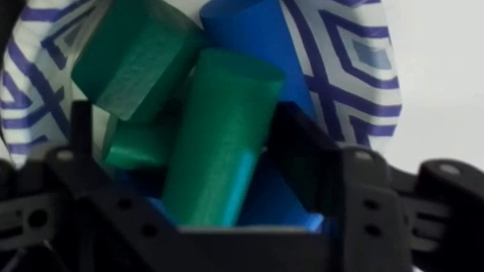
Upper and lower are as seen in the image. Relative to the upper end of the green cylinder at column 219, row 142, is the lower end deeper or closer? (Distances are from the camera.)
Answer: Deeper
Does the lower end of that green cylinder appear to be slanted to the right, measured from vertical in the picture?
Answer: No
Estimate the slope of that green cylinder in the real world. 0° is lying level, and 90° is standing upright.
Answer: 8 degrees
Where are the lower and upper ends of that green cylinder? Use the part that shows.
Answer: column 191, row 229 and column 247, row 56
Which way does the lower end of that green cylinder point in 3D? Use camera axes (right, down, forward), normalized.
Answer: (-0.31, 0.90, 0.31)
